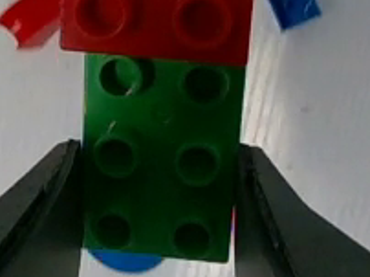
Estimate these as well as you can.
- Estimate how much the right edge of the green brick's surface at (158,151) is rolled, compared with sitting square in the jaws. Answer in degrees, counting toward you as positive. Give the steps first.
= Normal (right, down, forward): x=-0.10, y=0.36, z=-0.93
Line between the fingertips: x=1.00, y=0.01, z=-0.01
Result: 5
